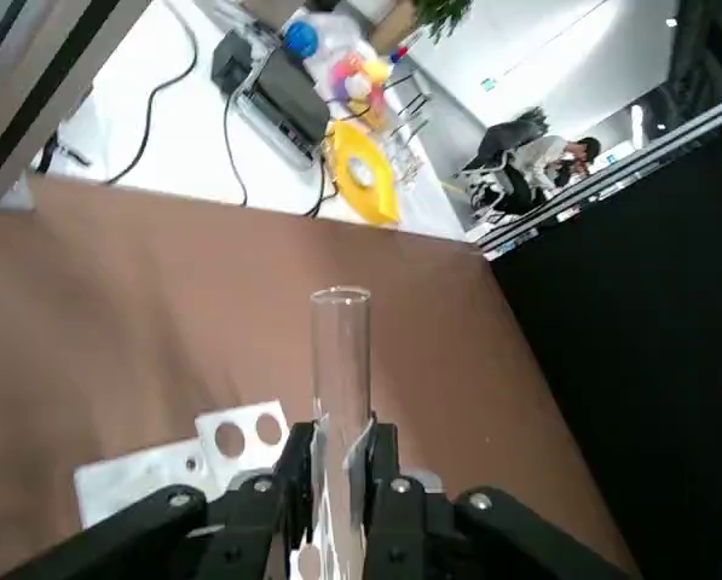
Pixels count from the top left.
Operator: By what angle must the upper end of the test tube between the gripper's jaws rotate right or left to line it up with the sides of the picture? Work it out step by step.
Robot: Ends: upper (346,287); lower (335,579)
Result: Turn it 2° left.
